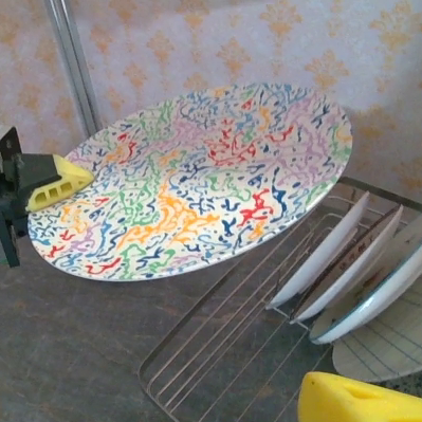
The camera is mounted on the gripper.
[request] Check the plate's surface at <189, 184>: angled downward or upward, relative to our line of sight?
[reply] upward
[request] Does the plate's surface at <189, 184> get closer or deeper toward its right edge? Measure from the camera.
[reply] closer
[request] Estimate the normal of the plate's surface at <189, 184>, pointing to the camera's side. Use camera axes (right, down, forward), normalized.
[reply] [-0.25, -0.77, -0.59]
